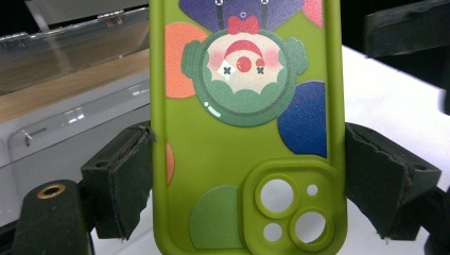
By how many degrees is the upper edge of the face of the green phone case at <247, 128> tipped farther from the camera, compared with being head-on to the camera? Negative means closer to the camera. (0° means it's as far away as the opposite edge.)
1
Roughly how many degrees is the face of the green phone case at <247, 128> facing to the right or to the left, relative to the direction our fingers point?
left by 1 degree
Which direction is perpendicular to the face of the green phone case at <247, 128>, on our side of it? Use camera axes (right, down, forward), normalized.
x=-0.02, y=-0.01, z=-1.00
